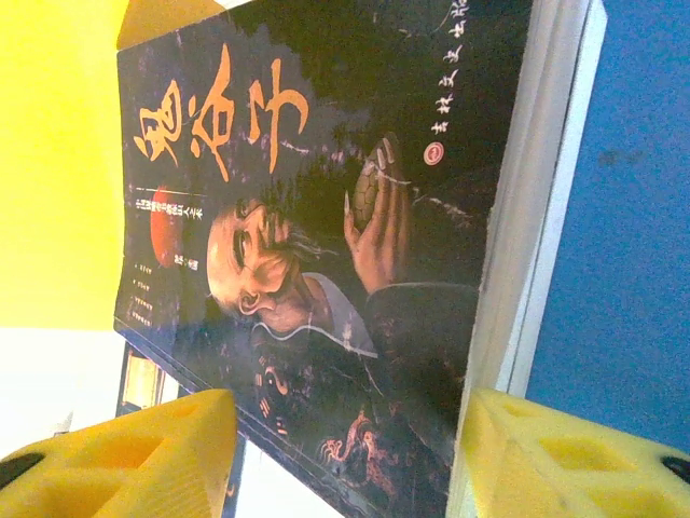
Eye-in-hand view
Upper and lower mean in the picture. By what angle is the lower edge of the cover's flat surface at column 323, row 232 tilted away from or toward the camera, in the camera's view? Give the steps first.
Normal (right, down, forward): x=-0.70, y=0.00, z=-0.72
Result: 4 degrees toward

